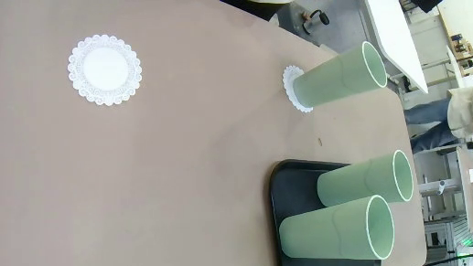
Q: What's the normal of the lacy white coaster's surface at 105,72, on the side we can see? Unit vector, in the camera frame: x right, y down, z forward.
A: [0.65, -0.30, -0.70]
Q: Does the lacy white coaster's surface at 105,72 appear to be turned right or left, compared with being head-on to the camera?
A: Right.
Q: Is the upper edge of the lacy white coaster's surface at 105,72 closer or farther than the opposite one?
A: Farther.
